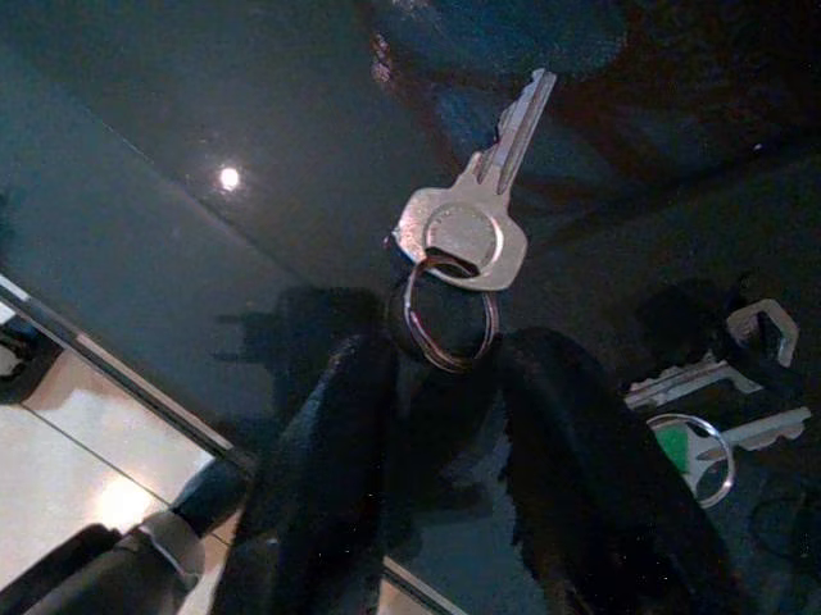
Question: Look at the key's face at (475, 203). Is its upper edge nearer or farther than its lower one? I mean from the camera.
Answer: farther

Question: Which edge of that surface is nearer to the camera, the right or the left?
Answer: left

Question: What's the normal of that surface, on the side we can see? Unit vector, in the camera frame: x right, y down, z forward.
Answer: x=0.16, y=-0.13, z=-0.98

